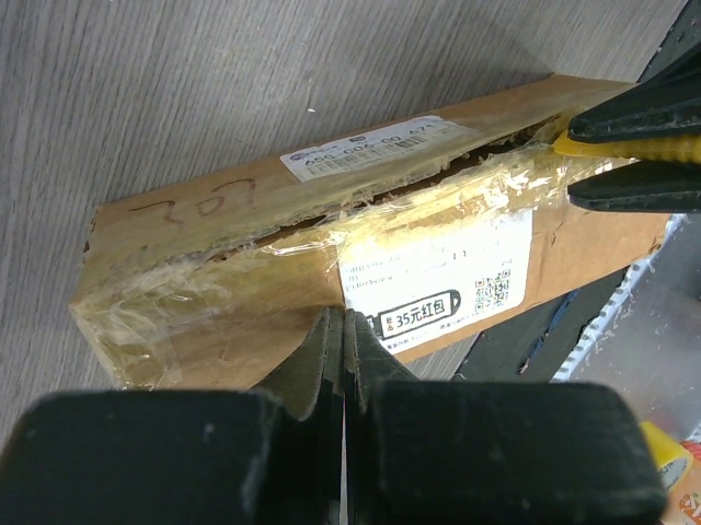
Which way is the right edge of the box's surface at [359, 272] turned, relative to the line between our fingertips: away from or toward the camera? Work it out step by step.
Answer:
Normal (right, down, forward): x=0.36, y=0.44, z=-0.83
Line between the fingertips: x=1.00, y=0.00, z=0.01
Result: Away from the camera.
